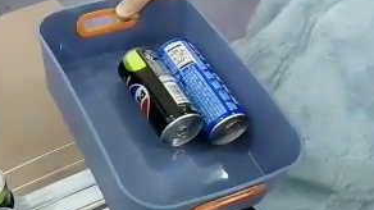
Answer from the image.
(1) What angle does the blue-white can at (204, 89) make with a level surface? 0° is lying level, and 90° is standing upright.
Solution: 0 deg
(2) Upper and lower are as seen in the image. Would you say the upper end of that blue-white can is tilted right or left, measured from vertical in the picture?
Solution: Left
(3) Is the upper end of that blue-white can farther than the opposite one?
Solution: Yep
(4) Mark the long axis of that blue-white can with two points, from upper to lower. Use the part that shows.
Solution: (167, 41) and (238, 137)
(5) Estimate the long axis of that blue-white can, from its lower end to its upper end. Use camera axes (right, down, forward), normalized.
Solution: x=-0.48, y=-0.71, z=0.51
